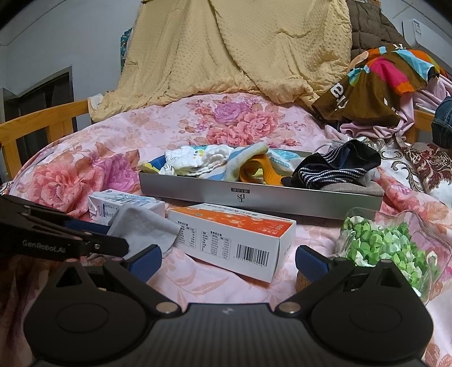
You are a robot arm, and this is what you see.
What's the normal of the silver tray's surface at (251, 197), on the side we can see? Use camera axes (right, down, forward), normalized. x=-0.33, y=0.43, z=-0.84
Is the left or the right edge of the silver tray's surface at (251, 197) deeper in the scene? The left edge
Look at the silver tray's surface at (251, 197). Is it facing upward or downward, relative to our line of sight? Downward
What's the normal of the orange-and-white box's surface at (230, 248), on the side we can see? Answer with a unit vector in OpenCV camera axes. x=-0.48, y=-0.01, z=-0.88
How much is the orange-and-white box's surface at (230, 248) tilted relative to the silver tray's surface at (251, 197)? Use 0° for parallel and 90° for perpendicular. 27°
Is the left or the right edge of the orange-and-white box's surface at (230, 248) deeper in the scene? The left edge
